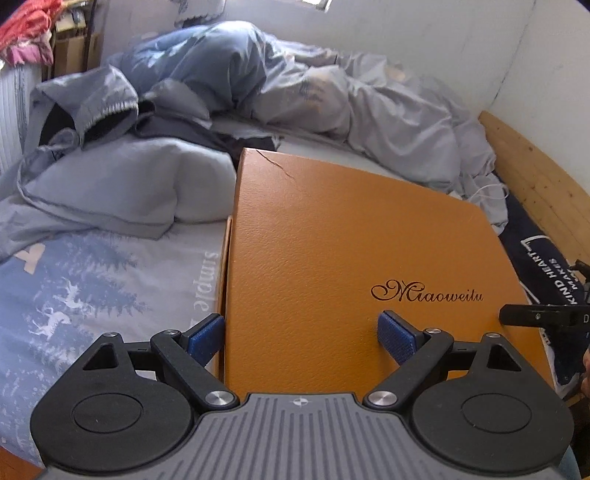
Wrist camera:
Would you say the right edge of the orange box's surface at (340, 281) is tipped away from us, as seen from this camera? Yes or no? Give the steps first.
Normal (right, down, forward): x=0.26, y=-0.61, z=-0.75
Result: Yes

